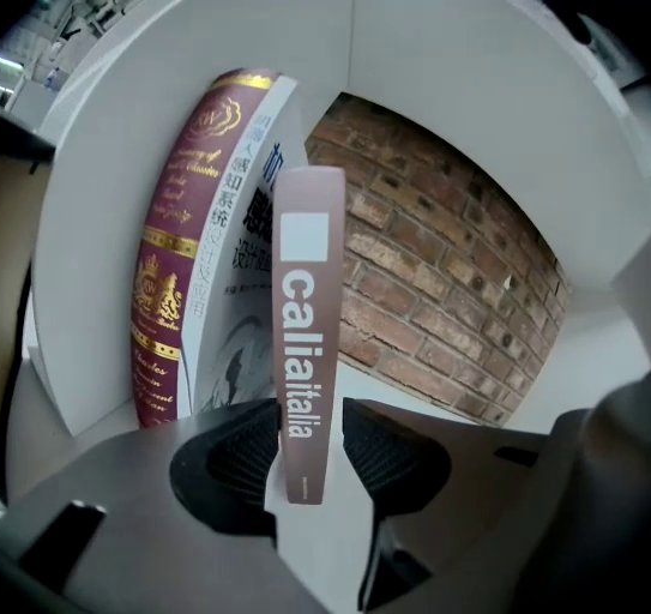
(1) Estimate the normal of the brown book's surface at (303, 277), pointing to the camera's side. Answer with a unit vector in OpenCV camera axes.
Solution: [0.09, 0.21, -0.97]
